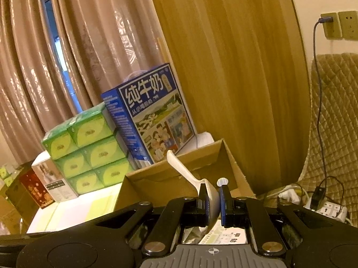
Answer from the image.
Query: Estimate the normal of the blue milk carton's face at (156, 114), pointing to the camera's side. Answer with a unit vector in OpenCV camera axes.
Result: [0.74, -0.01, -0.67]
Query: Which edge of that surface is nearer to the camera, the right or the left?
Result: Left
